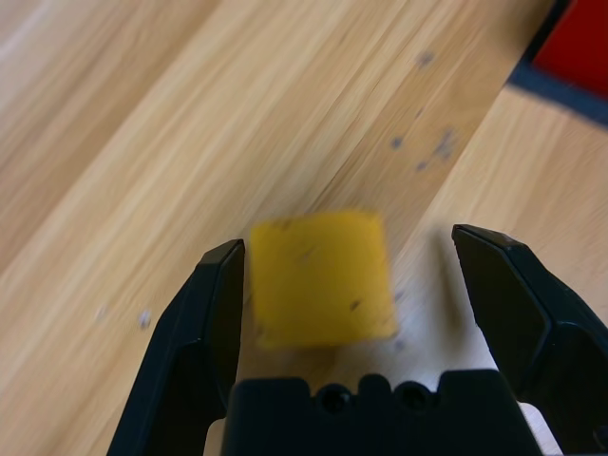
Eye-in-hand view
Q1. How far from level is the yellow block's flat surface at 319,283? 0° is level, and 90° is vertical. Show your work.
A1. Normal (right, down, forward): (-0.12, -0.24, -0.96)
Up: (-0.13, -0.26, -0.96)
Result: 2°

